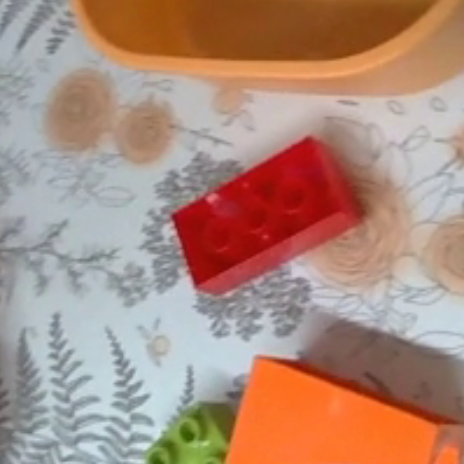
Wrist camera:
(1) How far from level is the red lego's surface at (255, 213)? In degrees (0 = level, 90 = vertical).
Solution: 6°
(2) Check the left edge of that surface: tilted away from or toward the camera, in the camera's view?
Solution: away
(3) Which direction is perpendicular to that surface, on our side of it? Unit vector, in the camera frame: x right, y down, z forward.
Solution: [-0.44, -0.08, -0.89]
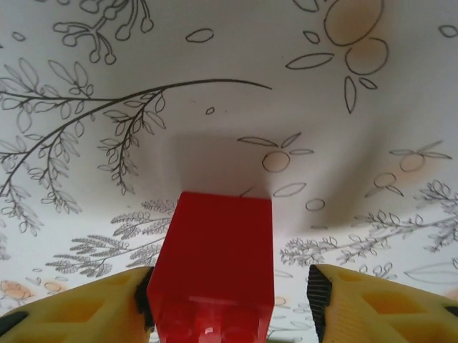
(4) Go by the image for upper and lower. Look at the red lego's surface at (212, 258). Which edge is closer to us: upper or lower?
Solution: the lower edge
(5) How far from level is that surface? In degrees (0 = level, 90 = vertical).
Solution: 88°
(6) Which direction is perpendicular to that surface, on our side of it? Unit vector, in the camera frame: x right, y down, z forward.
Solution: [0.04, -0.78, -0.62]
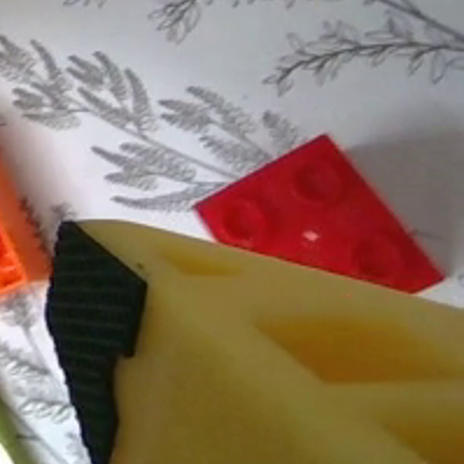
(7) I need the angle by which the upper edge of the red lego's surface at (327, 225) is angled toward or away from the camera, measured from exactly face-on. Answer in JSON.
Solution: {"direction": "away", "degrees": 3}
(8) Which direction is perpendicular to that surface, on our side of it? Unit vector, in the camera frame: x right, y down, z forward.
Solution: [-0.18, -0.05, -0.98]
